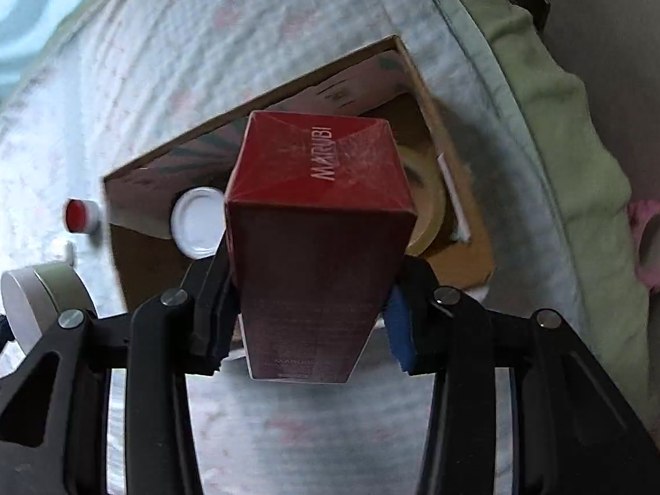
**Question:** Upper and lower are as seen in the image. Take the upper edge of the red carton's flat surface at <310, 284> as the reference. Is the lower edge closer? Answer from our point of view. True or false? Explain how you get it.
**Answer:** Normal (right, down, forward): [0.03, 0.73, -0.68]
Result: False.

